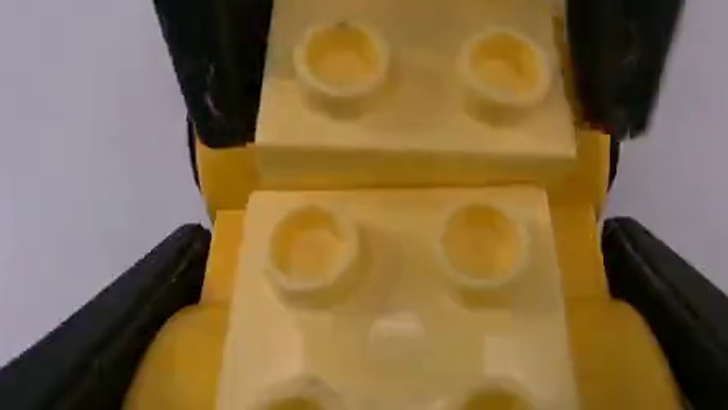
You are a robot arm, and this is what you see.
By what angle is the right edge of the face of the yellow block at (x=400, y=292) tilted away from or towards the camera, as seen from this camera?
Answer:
Towards by 1°
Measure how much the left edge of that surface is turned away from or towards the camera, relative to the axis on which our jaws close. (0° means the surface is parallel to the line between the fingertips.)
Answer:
Towards by 1°
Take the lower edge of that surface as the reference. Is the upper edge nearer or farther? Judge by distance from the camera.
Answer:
Farther
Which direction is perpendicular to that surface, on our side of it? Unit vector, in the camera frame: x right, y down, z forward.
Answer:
(-0.06, -0.36, -0.93)
